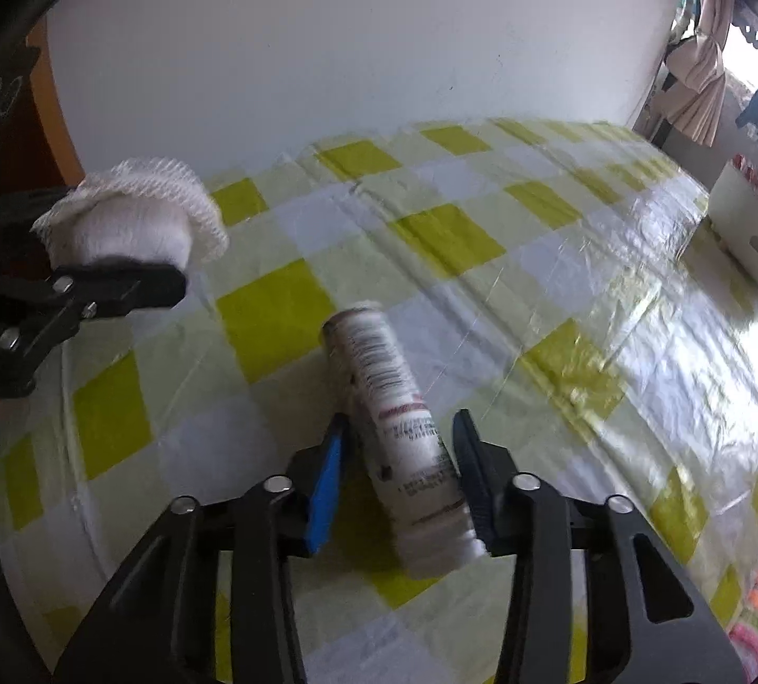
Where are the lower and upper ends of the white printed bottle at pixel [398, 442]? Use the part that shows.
[453, 572] and [348, 307]

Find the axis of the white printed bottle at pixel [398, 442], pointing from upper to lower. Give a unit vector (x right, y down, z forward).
[0.32, 0.79, -0.52]

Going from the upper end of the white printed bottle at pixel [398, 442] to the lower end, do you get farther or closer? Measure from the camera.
Closer.

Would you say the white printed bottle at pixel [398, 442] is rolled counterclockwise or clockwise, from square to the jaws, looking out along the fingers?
Counterclockwise.

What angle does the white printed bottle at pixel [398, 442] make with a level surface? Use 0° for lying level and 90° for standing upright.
4 degrees.

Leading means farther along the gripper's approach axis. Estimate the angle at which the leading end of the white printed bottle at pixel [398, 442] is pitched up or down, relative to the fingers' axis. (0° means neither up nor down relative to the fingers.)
43 degrees up.

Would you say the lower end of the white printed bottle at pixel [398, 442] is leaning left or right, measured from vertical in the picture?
Right.

